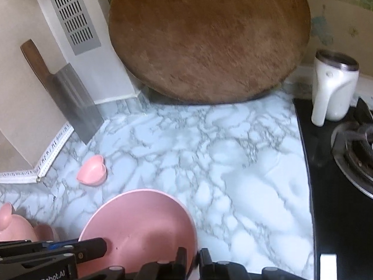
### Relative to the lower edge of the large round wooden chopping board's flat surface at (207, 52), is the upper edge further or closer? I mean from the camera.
Closer

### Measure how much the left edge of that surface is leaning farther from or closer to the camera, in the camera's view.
1 deg farther from the camera

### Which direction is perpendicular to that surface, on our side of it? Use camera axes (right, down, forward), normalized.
(-0.09, 0.70, -0.70)

